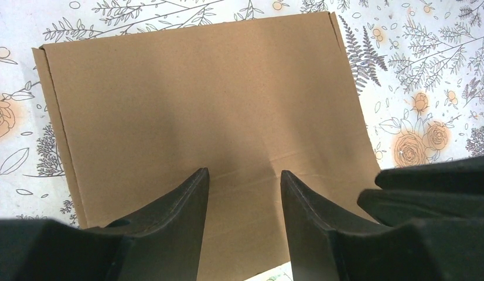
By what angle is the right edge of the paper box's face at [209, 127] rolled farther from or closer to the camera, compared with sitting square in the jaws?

Farther by 16 deg

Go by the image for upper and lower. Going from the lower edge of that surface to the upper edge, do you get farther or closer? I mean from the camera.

Farther

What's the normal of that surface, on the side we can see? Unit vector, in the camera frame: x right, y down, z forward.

x=0.24, y=-0.15, z=-0.96

